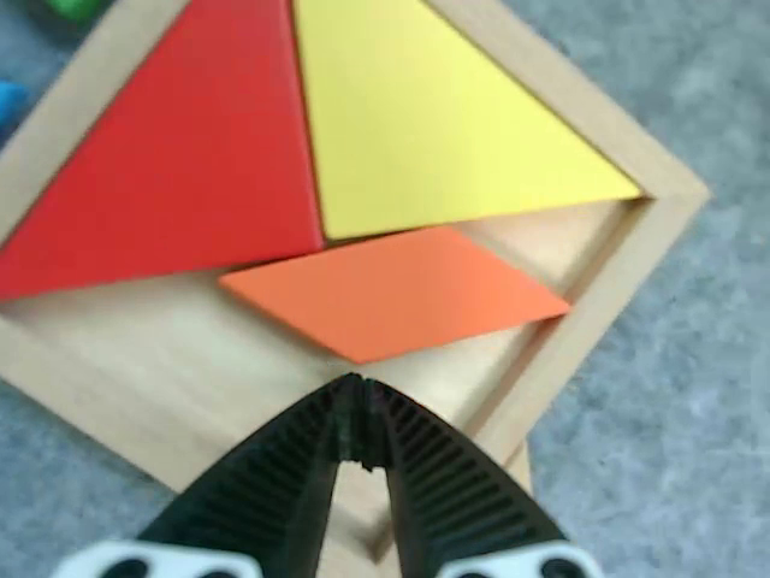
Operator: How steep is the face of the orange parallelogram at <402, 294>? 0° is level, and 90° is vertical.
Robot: 2 degrees
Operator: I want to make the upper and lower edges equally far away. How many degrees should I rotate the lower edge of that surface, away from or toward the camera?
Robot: turn it 4 degrees toward the camera
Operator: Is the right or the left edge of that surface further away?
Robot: the right edge
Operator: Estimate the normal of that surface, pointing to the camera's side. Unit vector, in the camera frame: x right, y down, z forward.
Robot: (0.13, 0.06, -0.99)
